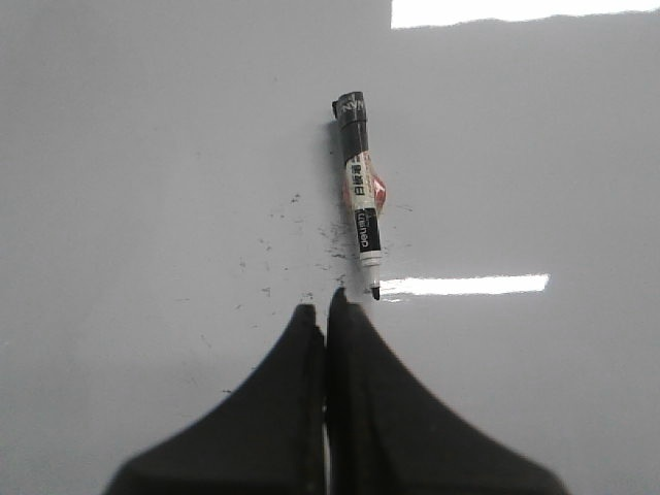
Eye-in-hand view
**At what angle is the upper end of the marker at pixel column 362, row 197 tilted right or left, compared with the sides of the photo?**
left by 7 deg

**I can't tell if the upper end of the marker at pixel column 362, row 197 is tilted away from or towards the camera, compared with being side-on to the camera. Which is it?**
away from the camera

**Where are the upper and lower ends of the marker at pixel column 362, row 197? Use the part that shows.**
column 349, row 92 and column 375, row 300

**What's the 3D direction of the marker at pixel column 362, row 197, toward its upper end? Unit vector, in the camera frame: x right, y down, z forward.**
x=-0.11, y=-0.99, z=0.11

